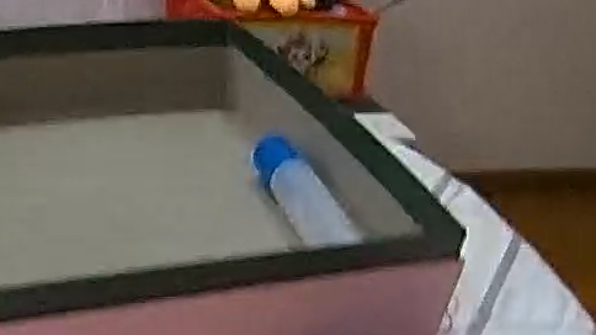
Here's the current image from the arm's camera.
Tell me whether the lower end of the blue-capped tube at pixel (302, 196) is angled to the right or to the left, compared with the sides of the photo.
To the right.

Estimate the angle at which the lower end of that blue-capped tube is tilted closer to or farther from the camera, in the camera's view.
46° closer to the camera.

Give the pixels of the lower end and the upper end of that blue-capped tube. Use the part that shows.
(347, 252) and (256, 141)

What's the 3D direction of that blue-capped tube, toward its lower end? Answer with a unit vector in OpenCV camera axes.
x=0.47, y=0.50, z=-0.73

